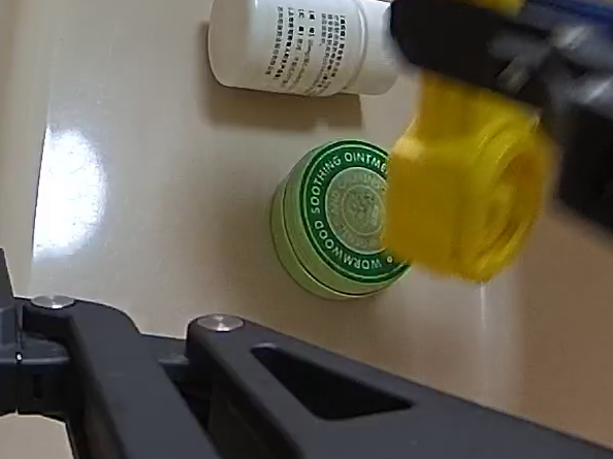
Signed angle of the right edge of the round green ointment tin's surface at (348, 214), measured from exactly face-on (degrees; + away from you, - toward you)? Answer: 27
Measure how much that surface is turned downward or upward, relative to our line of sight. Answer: upward by 14 degrees
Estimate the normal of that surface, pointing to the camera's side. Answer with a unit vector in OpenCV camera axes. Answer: (0.40, -0.19, -0.89)
